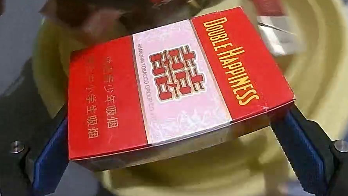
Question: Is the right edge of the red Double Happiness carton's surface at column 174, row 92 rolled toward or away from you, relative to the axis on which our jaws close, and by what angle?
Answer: toward me by 7 deg

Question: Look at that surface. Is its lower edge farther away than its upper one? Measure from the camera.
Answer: no

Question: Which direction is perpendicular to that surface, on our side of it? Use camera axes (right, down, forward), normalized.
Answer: [-0.13, -0.41, -0.90]

